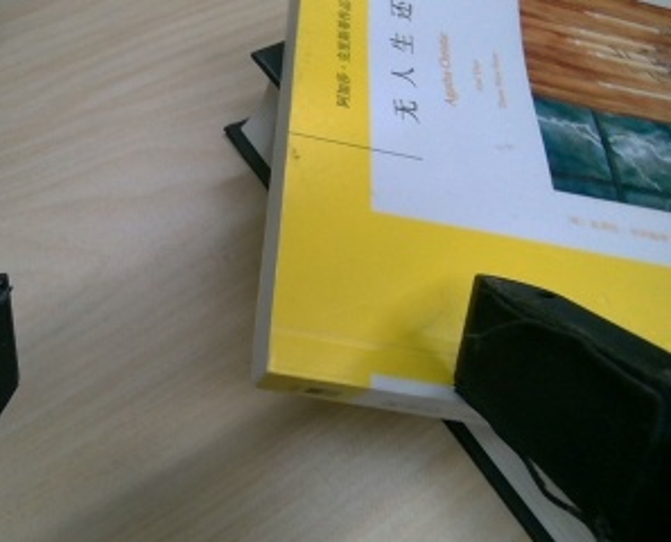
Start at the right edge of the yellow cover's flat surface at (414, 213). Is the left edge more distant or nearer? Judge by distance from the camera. nearer
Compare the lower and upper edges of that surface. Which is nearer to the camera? the lower edge
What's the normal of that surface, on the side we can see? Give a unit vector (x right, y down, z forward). (0.37, -0.39, -0.84)
